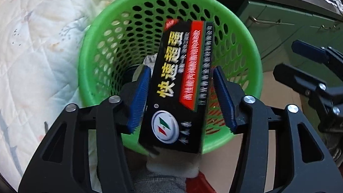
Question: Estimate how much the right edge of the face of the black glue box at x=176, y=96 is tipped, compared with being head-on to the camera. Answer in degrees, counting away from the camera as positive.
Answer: -5

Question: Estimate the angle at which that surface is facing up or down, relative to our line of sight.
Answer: Up by 10°

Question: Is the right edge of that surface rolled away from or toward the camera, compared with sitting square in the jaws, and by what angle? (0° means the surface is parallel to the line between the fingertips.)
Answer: Toward the camera by 4°

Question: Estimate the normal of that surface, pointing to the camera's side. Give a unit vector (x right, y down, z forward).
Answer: x=-0.12, y=-0.18, z=-0.98

